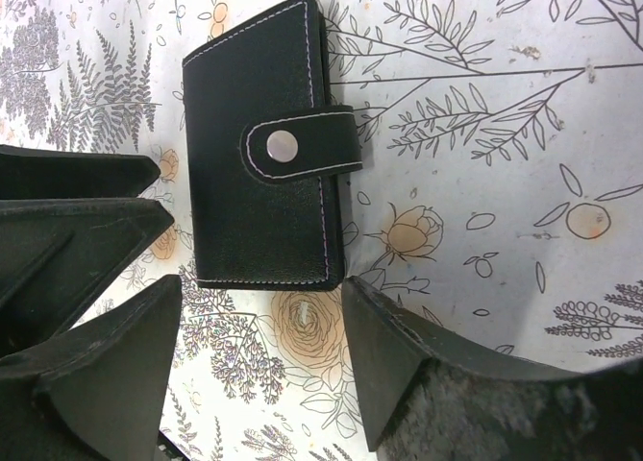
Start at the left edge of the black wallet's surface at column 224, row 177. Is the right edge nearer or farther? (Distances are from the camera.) nearer
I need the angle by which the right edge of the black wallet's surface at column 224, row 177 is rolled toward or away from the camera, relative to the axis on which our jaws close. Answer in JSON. {"direction": "toward", "degrees": 40}
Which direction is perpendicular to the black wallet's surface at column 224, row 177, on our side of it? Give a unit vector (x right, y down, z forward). [-0.54, 0.04, -0.84]
